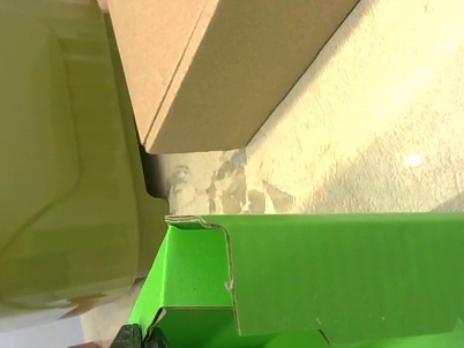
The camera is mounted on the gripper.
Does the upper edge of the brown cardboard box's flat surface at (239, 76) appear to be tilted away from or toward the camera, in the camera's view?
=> toward
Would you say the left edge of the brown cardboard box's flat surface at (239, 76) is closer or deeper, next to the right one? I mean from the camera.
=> closer
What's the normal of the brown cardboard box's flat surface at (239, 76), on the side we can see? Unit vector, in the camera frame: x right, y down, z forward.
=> x=0.31, y=0.86, z=-0.41
